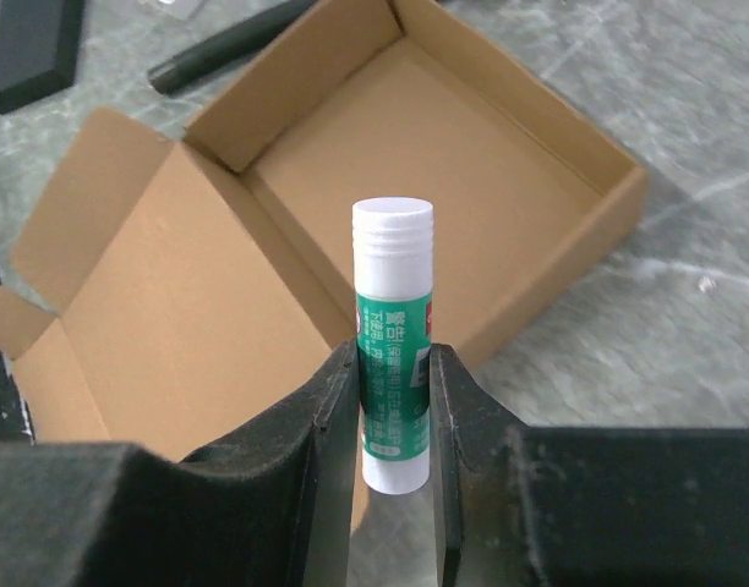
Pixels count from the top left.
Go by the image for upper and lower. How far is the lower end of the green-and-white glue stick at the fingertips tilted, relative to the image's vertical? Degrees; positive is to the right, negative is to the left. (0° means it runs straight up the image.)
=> 2
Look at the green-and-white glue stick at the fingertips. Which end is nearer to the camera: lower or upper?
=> Upper
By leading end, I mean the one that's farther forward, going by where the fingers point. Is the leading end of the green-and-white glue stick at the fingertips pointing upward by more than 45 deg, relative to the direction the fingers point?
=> Yep
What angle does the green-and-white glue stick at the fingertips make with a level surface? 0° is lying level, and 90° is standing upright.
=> 38 deg
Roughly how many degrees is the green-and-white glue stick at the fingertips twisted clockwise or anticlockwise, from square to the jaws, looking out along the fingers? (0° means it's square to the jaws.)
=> 1 deg anticlockwise
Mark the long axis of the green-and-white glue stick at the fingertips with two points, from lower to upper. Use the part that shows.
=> <400, 494> and <389, 197>
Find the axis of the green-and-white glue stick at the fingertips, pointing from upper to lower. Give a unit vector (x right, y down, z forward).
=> x=0.05, y=0.94, z=0.33
